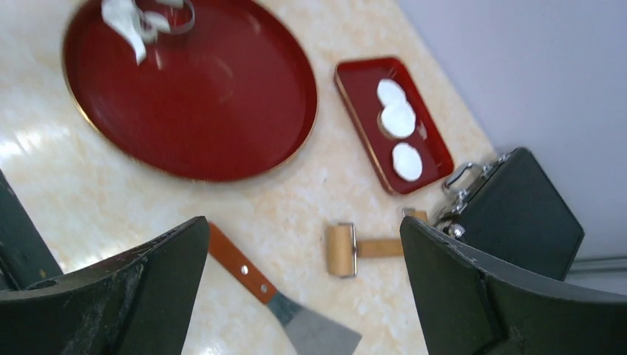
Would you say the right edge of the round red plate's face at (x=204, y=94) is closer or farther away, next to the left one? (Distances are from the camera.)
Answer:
farther away
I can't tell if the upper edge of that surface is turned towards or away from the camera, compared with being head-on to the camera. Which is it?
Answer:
away
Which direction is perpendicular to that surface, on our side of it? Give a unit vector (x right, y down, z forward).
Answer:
x=0.44, y=-0.32, z=-0.84
